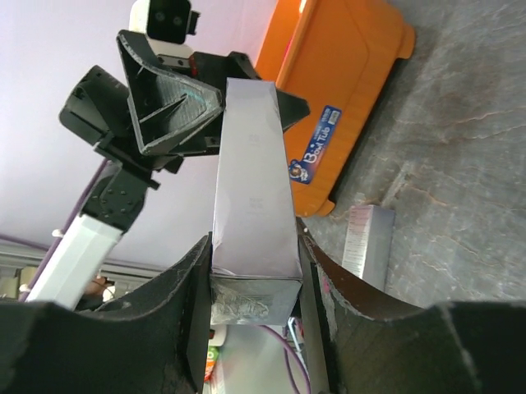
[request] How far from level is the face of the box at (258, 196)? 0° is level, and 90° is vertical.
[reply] 71°
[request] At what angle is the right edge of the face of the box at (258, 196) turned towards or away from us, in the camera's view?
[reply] 5° away from us
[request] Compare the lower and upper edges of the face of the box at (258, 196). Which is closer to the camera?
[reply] the lower edge
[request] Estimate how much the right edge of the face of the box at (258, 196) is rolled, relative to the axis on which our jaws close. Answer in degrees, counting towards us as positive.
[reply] -4
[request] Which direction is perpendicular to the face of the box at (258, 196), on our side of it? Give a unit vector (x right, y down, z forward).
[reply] [0.07, -0.72, -0.69]
